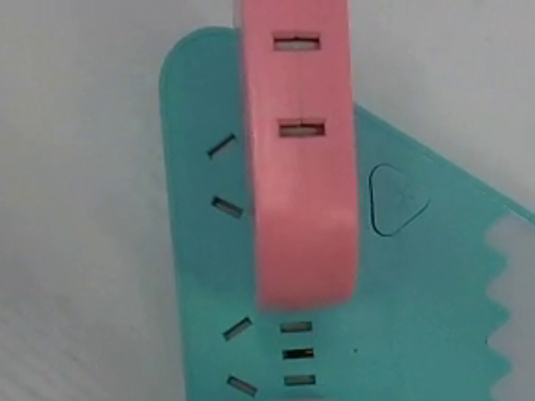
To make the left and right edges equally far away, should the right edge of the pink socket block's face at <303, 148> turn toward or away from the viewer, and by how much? Turn it 4 degrees away from the viewer.
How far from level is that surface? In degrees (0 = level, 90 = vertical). 17 degrees.
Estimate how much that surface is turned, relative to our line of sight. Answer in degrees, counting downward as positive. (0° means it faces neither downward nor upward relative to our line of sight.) 1
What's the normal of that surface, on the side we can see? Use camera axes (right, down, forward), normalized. [-0.11, 0.08, -0.99]
